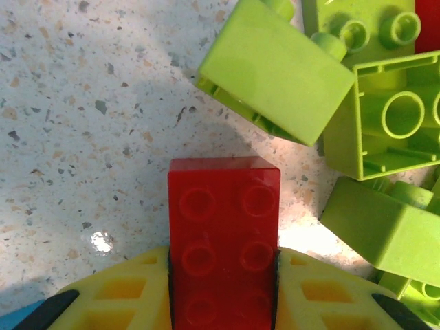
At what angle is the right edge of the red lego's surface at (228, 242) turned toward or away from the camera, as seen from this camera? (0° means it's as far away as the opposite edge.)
6° away.
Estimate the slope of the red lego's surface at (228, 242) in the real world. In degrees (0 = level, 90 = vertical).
4°.
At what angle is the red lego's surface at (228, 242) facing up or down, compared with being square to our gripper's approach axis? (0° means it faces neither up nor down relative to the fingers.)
16° up.
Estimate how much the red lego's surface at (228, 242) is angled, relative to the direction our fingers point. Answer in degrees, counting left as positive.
-5
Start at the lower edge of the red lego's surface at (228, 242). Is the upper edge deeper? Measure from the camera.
No.
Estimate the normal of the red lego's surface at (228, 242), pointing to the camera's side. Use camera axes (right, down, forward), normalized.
x=0.07, y=0.19, z=-0.98
